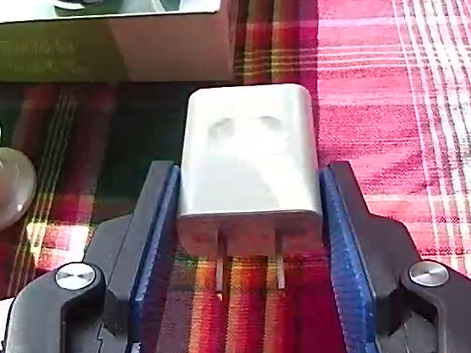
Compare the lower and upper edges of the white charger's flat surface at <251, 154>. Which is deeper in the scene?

The upper edge.

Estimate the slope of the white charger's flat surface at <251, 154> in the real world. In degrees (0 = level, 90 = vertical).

4°.

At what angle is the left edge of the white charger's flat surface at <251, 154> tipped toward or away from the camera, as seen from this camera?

Away from the camera by 2°.

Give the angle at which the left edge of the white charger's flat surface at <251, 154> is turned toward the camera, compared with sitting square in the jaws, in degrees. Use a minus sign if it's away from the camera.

-2

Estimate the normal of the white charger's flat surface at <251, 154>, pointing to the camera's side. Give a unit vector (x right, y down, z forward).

[-0.05, -0.48, -0.88]

